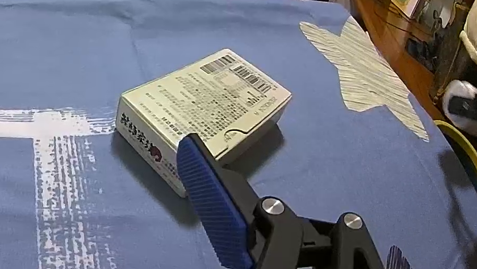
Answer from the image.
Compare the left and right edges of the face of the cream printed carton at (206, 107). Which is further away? right
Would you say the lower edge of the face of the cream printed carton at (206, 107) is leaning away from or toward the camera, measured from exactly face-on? toward
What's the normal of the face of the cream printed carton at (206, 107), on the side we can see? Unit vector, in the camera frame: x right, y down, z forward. [0.35, -0.67, -0.65]
